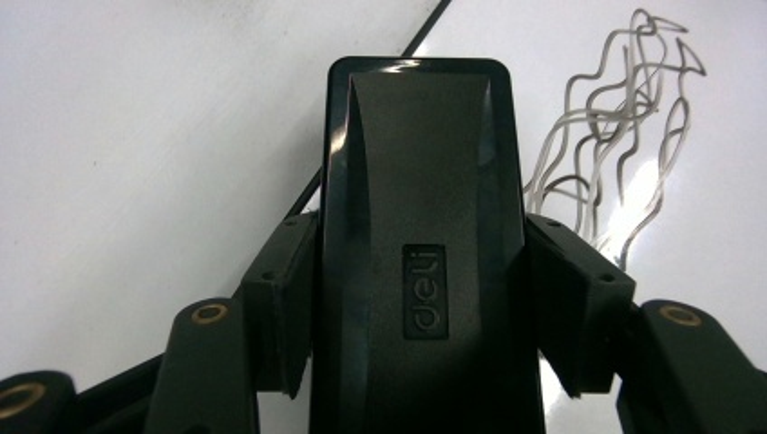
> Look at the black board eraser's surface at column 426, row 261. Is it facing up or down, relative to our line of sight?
Up.
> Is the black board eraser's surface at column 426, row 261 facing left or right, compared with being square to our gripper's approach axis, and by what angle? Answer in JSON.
{"direction": "right", "degrees": 3}
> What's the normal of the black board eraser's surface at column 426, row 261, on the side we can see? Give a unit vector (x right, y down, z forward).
x=0.04, y=-0.29, z=-0.95
